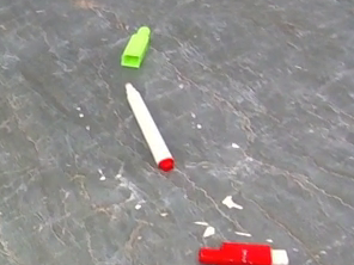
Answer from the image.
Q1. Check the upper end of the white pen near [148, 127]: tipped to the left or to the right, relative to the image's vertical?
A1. Left

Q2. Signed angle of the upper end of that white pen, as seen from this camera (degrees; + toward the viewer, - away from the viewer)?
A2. -41

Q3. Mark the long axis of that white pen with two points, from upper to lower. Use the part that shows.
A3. [127, 83] and [169, 170]

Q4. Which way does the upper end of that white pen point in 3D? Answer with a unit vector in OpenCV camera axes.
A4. [-0.34, -0.69, 0.63]

